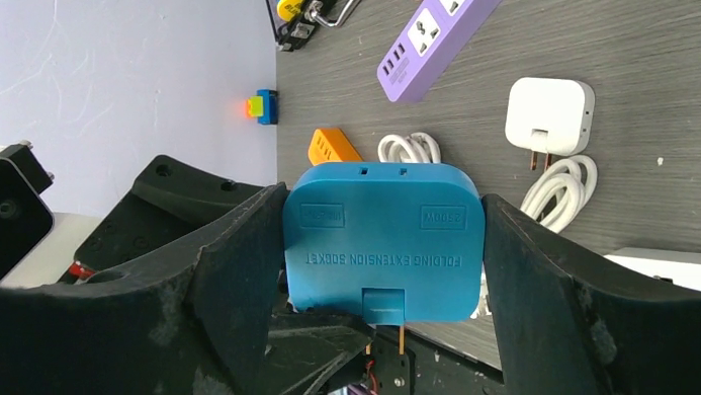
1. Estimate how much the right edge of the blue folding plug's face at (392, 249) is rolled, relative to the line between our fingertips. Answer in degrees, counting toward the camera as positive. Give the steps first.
Normal (right, down, forward): (-0.15, 0.37, -0.92)
Line between the fingertips: (1.00, 0.01, -0.09)
Result: 4
